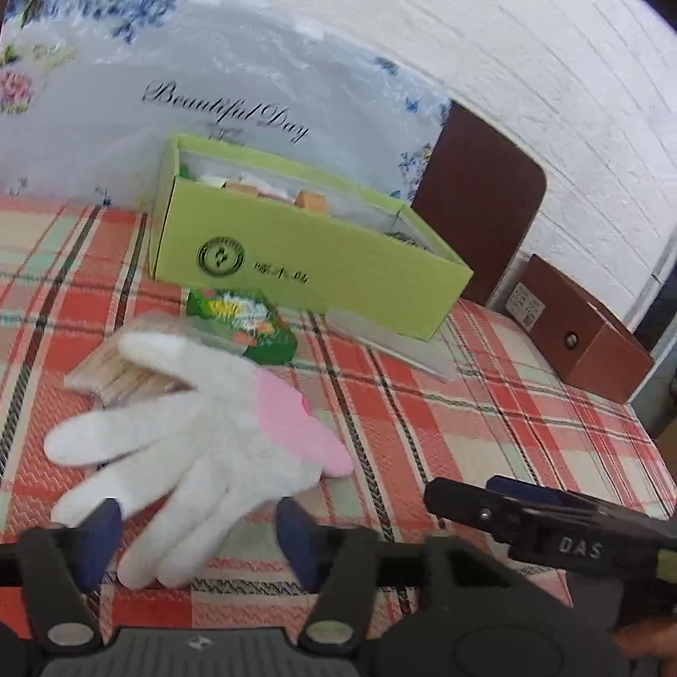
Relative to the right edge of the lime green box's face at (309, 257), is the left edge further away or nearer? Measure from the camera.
nearer
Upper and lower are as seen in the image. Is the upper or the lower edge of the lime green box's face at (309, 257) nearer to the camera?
the upper edge
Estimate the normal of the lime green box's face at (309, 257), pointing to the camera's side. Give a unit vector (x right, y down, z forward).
(0.27, 0.65, -0.71)
